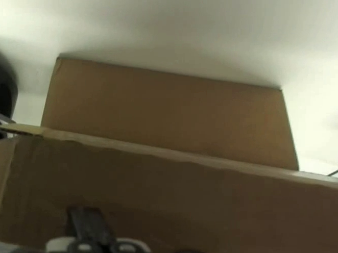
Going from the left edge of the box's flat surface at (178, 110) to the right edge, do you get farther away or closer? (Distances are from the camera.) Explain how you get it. Normal (right, down, forward): (0.30, -0.76, -0.57)
Result: farther away
